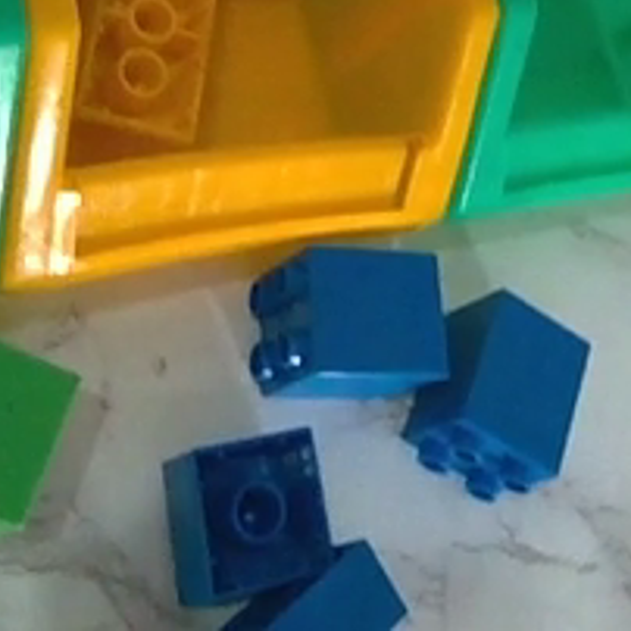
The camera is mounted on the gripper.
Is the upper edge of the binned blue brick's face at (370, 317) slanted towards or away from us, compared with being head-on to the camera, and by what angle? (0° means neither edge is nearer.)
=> 13° away from us
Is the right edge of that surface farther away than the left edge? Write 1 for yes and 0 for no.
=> 1
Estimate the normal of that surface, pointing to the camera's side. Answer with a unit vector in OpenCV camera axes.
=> (0.43, -0.20, -0.88)
